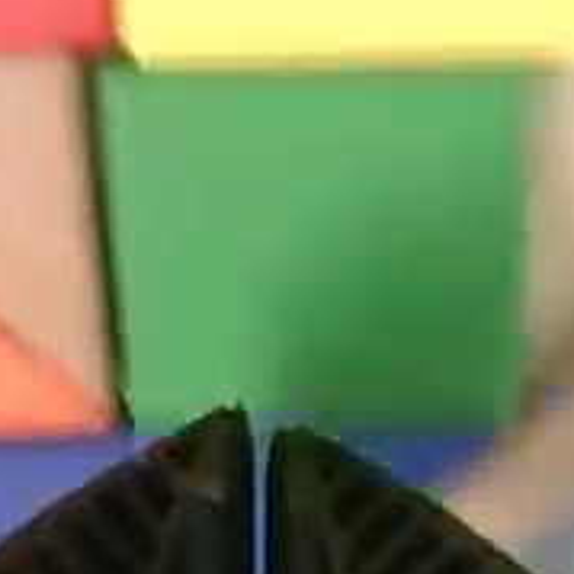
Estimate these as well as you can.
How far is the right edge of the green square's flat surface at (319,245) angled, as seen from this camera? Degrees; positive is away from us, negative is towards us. -1
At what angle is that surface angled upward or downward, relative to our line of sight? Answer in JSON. {"direction": "down", "degrees": 24}
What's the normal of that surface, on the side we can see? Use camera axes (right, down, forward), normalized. x=-0.04, y=0.44, z=-0.90
